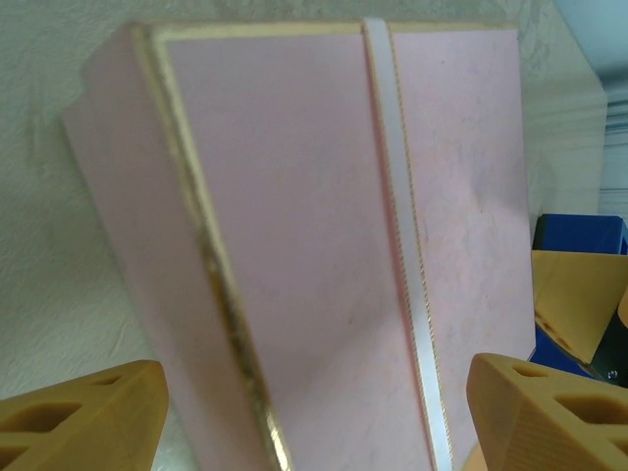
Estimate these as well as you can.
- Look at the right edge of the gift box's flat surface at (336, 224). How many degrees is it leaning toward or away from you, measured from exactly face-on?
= away by 45 degrees
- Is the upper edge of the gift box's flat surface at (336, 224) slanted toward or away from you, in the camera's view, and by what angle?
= toward by 3 degrees
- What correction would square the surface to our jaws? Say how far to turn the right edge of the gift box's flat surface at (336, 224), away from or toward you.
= turn it toward me by 41 degrees
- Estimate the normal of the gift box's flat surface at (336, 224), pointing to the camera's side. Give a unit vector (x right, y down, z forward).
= (0.66, 0.06, -0.75)
